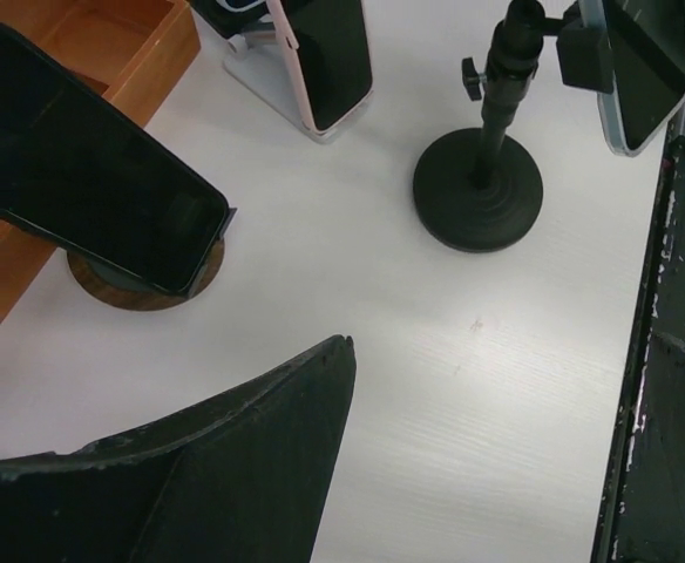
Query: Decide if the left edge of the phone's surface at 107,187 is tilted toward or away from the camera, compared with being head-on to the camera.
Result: toward
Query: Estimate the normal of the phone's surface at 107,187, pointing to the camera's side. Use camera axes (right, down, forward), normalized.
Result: (0.78, 0.13, -0.61)
